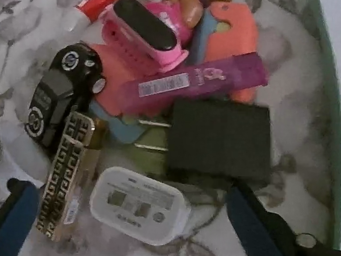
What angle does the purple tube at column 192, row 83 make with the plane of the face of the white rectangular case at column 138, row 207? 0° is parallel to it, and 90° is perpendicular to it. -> 0 degrees
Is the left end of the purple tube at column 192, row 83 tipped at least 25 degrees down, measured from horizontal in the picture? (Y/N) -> N
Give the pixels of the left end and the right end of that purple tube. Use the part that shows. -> column 118, row 100 and column 266, row 66
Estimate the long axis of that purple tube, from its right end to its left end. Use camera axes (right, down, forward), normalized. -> (-0.97, 0.21, 0.10)
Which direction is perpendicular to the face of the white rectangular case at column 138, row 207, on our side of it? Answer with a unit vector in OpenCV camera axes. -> (-0.15, -0.26, -0.95)
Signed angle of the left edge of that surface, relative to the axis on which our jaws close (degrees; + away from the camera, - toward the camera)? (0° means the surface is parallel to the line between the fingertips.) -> 17
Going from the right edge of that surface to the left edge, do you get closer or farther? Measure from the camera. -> Farther
